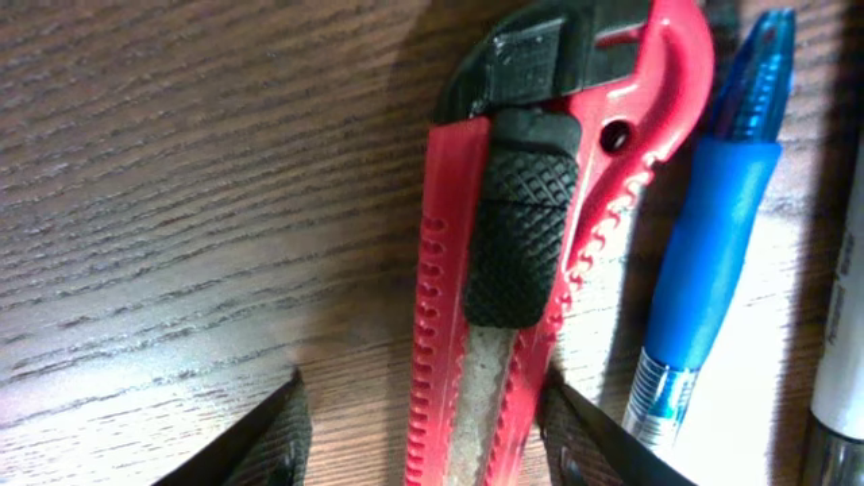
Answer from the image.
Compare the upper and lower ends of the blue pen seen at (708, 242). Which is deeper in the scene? lower
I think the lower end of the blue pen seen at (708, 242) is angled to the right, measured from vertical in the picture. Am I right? nope
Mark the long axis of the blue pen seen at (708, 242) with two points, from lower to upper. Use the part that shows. (640, 443) and (787, 8)
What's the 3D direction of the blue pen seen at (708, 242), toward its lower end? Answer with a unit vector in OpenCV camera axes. x=-0.05, y=0.91, z=0.41
